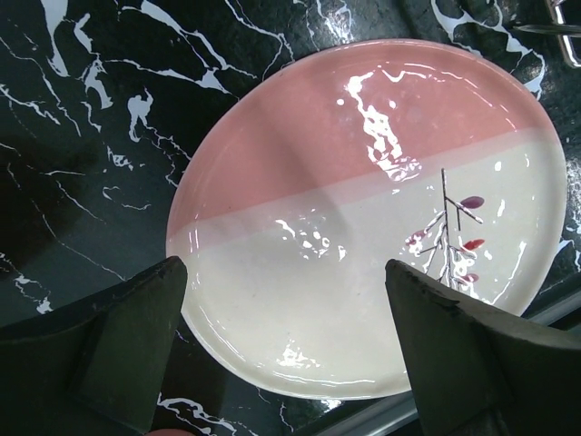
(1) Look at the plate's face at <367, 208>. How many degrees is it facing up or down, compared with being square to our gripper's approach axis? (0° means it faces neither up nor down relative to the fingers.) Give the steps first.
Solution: Normal (right, down, forward): [0.10, 0.39, -0.91]
Fingers: [0.01, -0.76, 0.66]
Result: up by 26°
